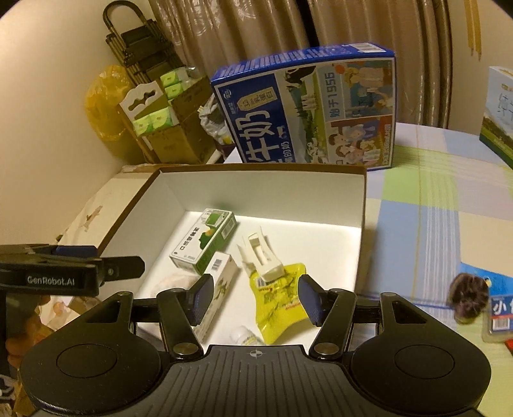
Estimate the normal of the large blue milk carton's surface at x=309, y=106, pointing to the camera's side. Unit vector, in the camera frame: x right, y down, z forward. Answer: (-0.03, 0.73, -0.68)
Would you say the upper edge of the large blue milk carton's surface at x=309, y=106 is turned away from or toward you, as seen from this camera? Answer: toward
